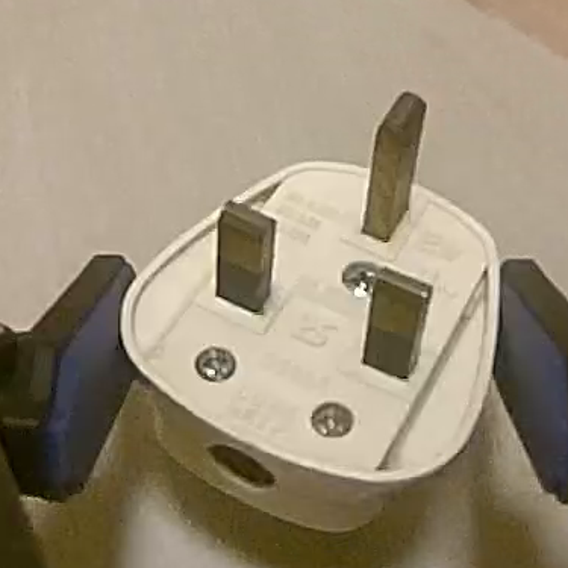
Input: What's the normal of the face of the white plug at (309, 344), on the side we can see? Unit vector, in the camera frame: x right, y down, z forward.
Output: (0.03, -0.52, -0.86)
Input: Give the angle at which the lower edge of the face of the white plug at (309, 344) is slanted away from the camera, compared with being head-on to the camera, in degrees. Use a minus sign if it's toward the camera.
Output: -28
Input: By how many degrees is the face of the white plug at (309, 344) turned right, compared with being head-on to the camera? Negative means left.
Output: 3
